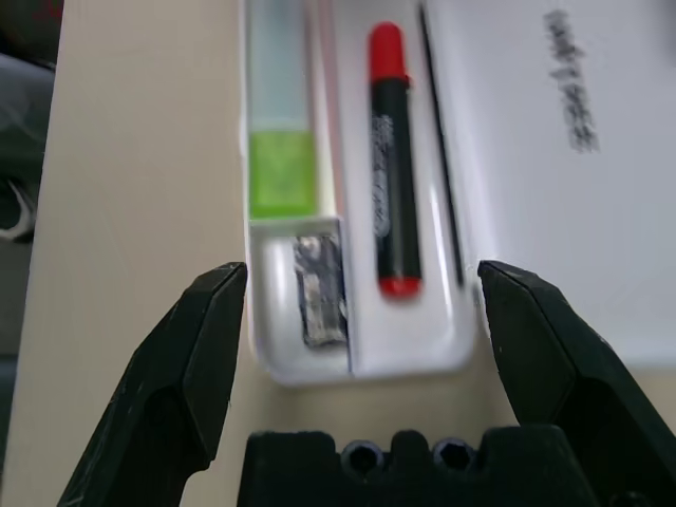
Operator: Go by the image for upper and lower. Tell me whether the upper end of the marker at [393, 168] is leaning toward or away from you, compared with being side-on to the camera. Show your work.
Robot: Ends: upper [384, 22]; lower [400, 298]
Axis, lower to upper (right, down, forward): x=-0.02, y=-0.97, z=0.23
Result: Away from me.
